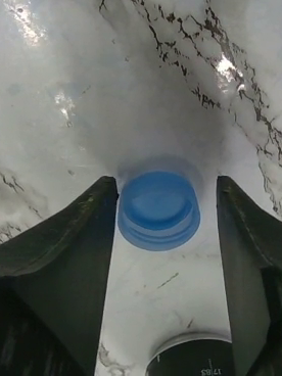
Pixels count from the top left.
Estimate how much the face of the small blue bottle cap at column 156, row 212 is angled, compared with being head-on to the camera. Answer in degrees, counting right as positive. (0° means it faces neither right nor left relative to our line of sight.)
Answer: 3
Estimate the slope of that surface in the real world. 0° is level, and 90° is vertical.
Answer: 3 degrees
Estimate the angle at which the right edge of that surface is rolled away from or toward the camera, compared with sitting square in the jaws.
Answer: 5 degrees away from the camera
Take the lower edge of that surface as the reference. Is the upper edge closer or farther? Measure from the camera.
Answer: closer
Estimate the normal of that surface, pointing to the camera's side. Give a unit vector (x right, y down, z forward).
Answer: (0.00, 0.57, -0.82)
